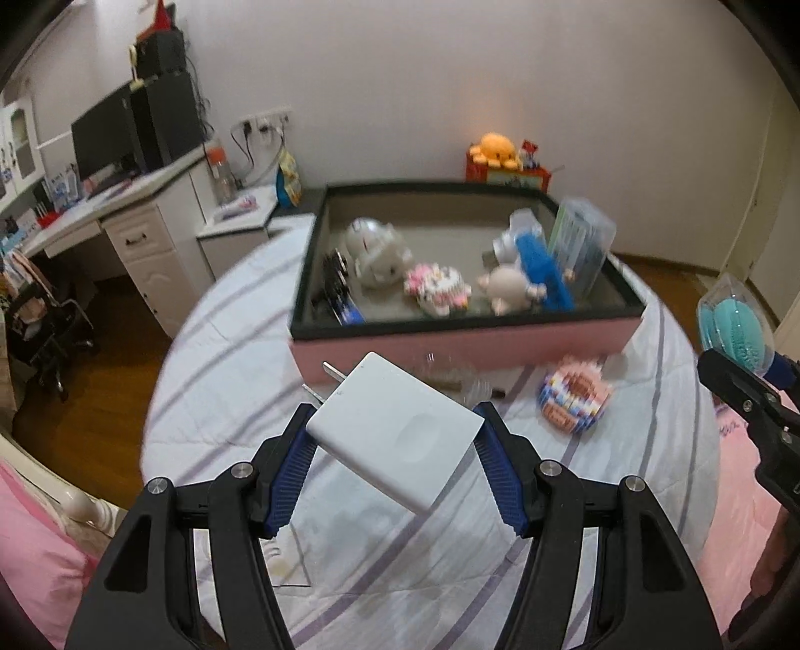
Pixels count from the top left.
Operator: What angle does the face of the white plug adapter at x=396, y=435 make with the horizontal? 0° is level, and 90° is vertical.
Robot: 7°
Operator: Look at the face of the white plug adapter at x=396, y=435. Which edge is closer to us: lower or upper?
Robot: lower
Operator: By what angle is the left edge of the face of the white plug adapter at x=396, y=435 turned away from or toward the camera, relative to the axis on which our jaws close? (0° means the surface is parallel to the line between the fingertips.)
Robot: 1° toward
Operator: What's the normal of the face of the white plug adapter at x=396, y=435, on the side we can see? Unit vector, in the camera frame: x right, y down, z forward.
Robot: (0.05, -0.59, -0.81)
